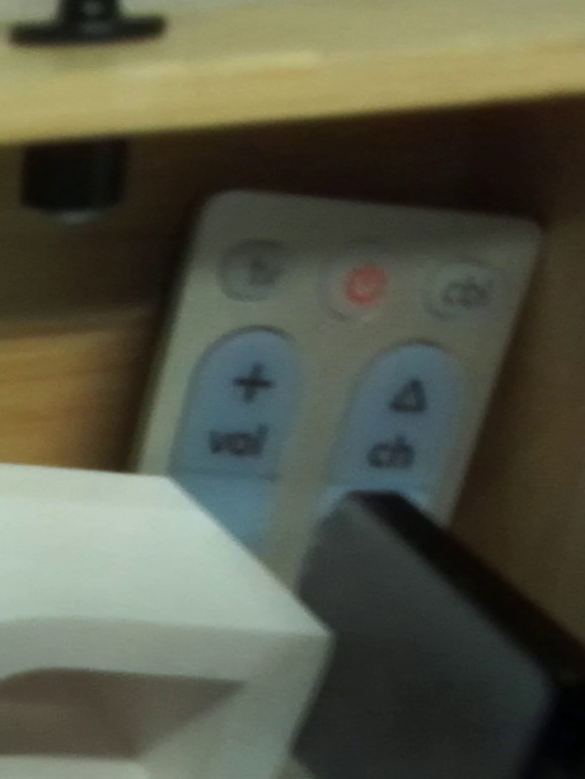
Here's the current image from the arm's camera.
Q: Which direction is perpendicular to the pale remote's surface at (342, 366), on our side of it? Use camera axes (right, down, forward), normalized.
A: [0.47, 0.24, -0.85]
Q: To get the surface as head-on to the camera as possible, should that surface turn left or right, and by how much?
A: Turn it left by 30 degrees.
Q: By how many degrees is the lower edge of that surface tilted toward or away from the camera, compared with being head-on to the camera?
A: Away by 15 degrees.
